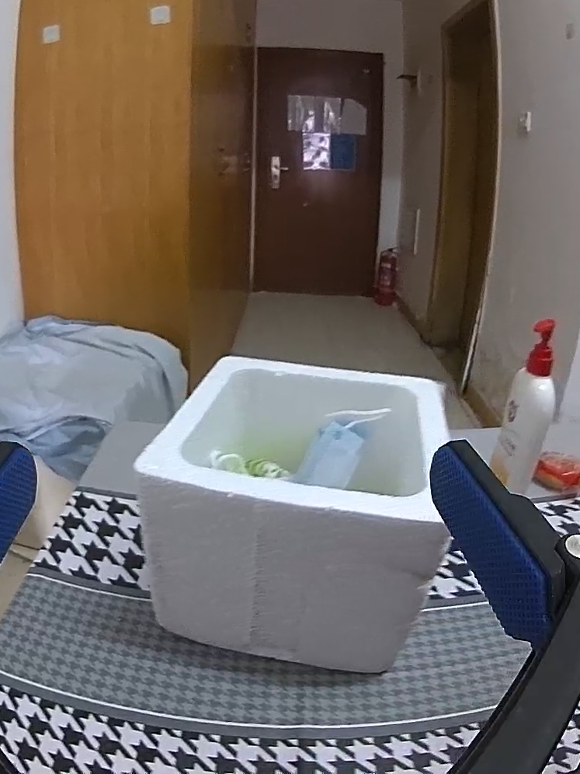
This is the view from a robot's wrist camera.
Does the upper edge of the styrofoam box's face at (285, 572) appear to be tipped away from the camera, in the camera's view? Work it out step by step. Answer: Normal (right, down, forward): [-0.17, 0.43, -0.89]
Result: no
